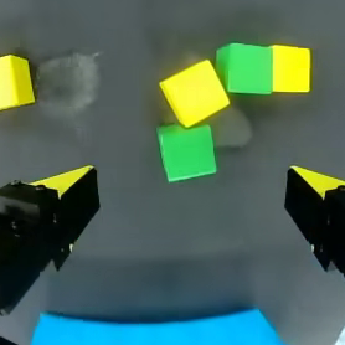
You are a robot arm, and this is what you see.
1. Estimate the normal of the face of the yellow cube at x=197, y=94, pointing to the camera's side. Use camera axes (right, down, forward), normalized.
x=0.06, y=0.32, z=-0.94
